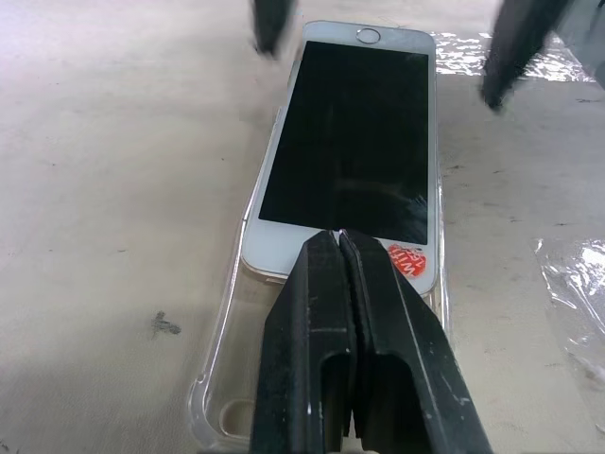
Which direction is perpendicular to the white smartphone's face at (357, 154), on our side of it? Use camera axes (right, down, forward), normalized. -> [0.01, -0.50, -0.86]
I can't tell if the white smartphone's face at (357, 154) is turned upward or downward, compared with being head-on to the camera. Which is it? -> up
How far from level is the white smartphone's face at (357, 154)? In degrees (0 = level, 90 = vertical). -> 6°
